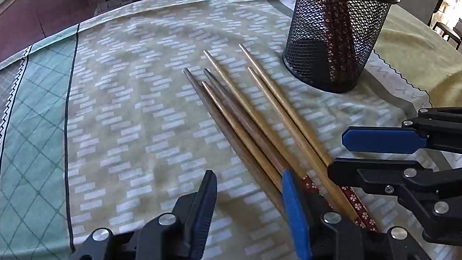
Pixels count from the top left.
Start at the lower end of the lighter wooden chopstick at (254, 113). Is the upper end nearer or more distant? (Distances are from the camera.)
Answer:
More distant
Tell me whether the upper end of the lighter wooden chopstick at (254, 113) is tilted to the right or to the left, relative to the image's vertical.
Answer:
Left
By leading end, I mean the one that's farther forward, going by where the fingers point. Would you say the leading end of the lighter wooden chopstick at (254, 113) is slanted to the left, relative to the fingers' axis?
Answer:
Yep
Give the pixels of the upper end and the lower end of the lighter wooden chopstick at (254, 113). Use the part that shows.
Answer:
(204, 50) and (303, 176)
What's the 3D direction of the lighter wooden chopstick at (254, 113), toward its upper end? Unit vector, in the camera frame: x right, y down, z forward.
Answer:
(-0.50, -0.72, 0.48)
